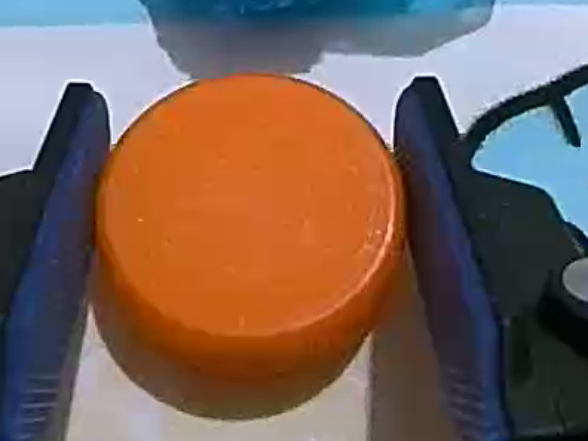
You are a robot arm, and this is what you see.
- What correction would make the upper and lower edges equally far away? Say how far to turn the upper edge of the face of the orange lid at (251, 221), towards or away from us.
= Turn it 21 degrees towards us
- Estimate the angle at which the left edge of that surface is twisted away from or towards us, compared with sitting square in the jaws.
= 2 degrees away from us
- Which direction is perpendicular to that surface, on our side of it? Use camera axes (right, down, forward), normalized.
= x=0.03, y=-0.35, z=-0.94
